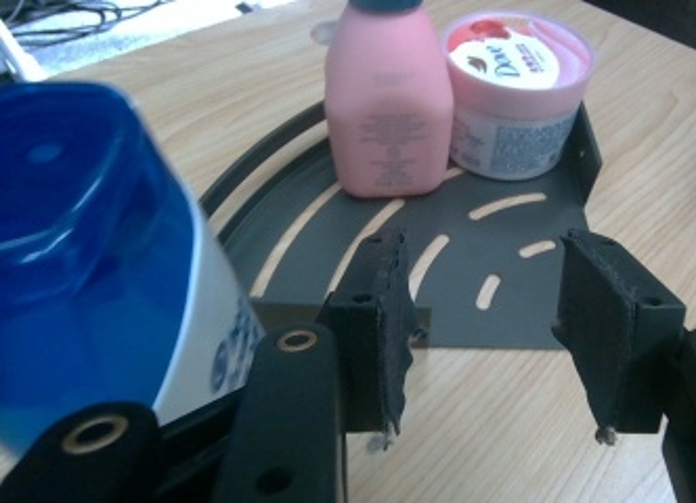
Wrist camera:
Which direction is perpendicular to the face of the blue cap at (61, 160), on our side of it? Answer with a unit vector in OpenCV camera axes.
(-0.07, -0.60, -0.80)

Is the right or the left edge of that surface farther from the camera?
the left edge

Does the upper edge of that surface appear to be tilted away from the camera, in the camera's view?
yes

